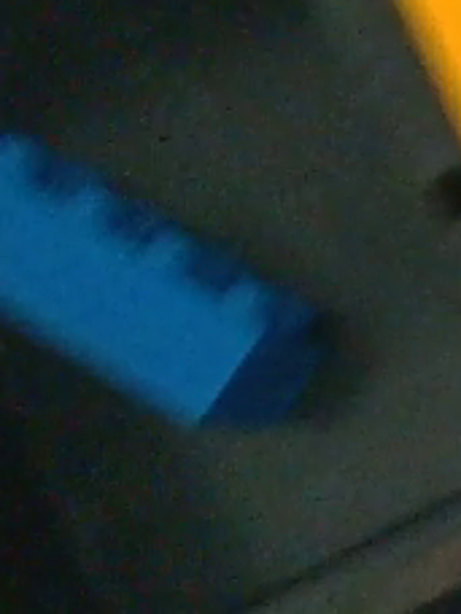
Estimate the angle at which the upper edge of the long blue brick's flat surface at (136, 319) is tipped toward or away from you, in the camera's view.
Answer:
7° away
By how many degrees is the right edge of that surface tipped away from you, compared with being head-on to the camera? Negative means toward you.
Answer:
-28
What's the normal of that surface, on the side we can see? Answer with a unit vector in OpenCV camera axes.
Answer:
(-0.41, -0.11, -0.90)
